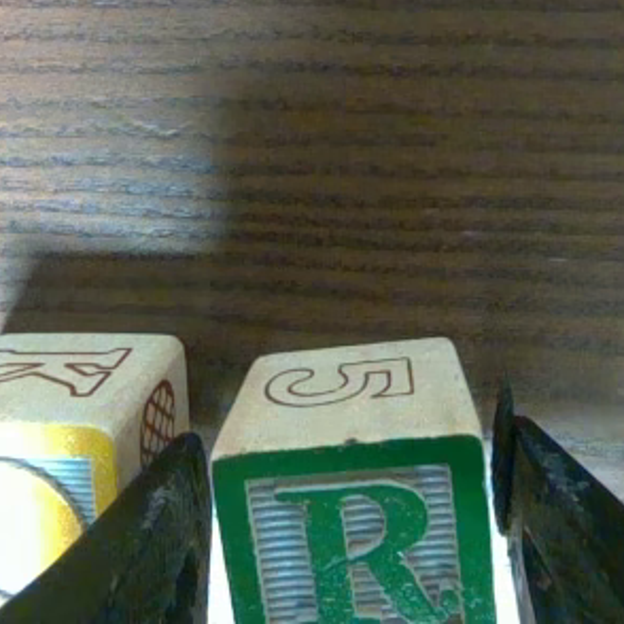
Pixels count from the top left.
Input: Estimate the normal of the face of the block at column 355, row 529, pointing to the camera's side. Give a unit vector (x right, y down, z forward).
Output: (-0.05, 0.24, -0.97)
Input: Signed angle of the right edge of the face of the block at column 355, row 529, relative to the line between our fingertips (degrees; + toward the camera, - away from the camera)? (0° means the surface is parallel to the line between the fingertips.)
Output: 0
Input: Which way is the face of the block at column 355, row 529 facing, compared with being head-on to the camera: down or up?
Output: Down
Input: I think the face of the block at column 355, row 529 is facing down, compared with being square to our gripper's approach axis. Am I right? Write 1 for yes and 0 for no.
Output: 0
